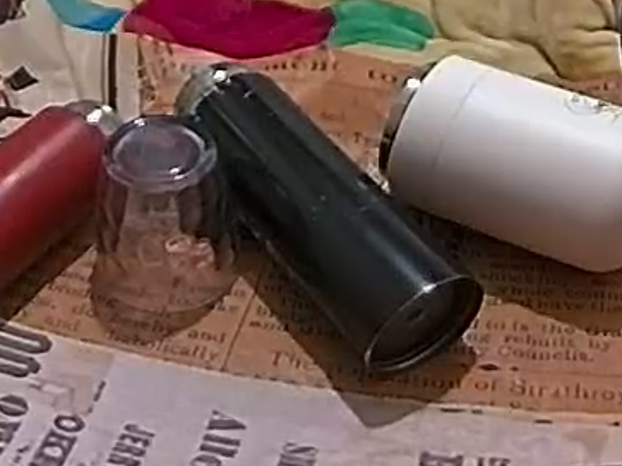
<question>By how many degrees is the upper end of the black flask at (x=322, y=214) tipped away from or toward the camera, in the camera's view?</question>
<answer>Away by 36 deg.</answer>
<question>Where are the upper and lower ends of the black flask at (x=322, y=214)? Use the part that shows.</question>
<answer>(x=204, y=71) and (x=443, y=353)</answer>
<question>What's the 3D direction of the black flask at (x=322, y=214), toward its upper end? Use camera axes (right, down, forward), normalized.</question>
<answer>x=-0.51, y=-0.65, z=0.56</answer>
